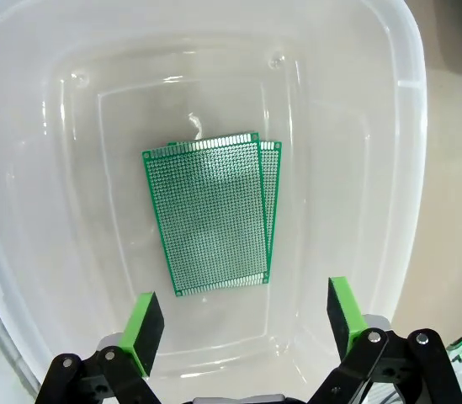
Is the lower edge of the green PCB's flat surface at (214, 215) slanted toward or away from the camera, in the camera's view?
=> away from the camera
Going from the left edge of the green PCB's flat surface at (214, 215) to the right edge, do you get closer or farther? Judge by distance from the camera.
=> farther
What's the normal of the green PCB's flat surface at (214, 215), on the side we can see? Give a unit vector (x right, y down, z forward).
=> [0.22, 0.34, -0.91]
